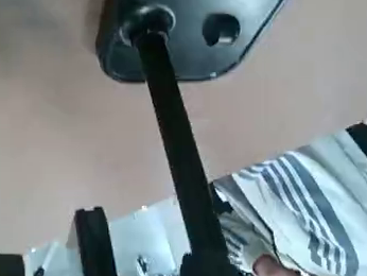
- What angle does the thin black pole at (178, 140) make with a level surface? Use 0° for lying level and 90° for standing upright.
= 87 degrees
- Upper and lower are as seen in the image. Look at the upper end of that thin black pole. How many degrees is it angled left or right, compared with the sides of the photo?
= 16 degrees left
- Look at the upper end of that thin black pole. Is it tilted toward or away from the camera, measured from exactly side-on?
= Away
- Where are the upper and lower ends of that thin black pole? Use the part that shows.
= (147, 30) and (210, 253)
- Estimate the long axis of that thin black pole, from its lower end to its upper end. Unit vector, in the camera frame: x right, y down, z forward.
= (-0.25, -0.87, 0.43)
